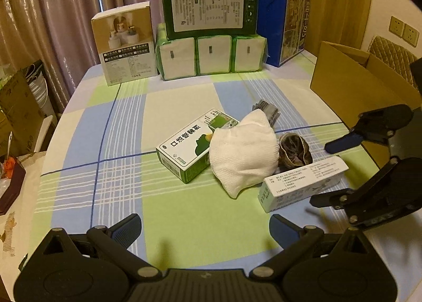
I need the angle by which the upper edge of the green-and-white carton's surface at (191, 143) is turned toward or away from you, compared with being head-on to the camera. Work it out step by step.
Normal (right, down, forward): (0.00, -0.65, -0.76)
Result: Away by 42 degrees
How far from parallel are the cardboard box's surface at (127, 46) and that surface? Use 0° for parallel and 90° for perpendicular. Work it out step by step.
Normal (right, down, forward): (0.23, 0.72, -0.66)
Other normal: (0.00, -0.65, -0.76)
Result: 88 degrees
